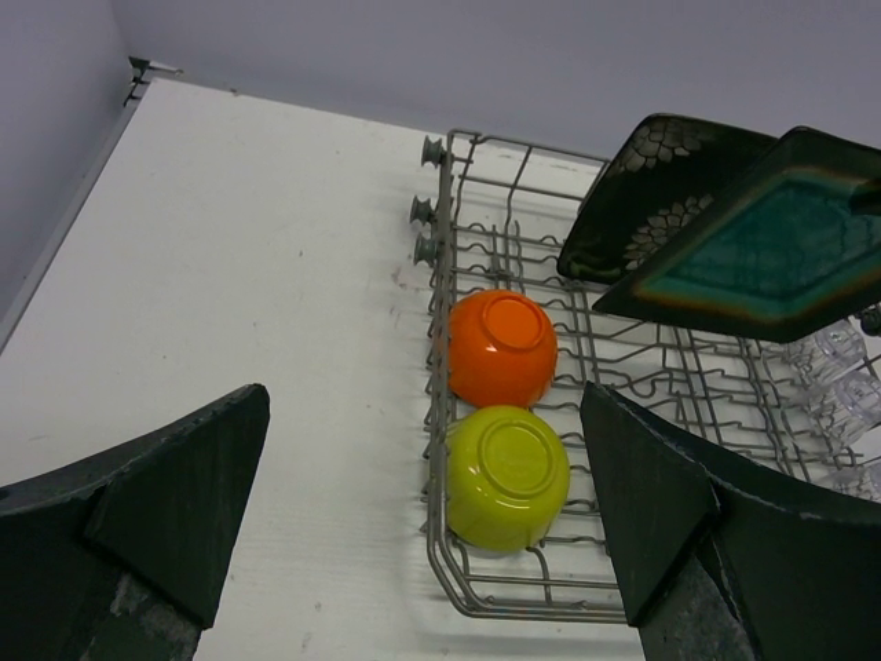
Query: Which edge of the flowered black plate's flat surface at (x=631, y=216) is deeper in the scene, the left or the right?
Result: Right.
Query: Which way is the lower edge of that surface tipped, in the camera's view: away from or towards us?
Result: Away.
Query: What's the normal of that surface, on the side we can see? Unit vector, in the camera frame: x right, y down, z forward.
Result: x=0.11, y=0.79, z=-0.61
